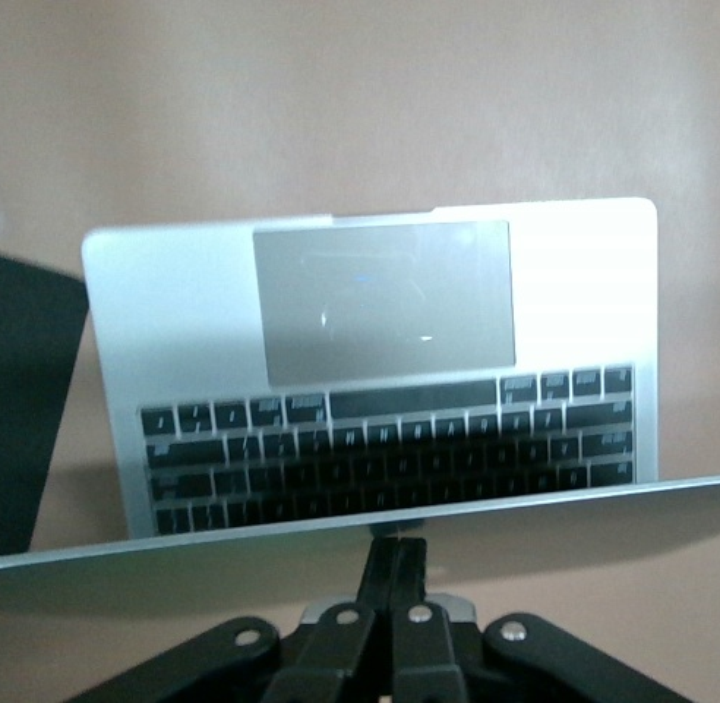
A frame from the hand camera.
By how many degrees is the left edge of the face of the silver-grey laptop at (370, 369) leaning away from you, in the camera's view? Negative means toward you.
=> -1
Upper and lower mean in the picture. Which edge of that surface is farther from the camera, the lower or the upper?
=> The lower edge.
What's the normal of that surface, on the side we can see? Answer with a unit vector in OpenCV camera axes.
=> x=-0.01, y=0.13, z=-0.99
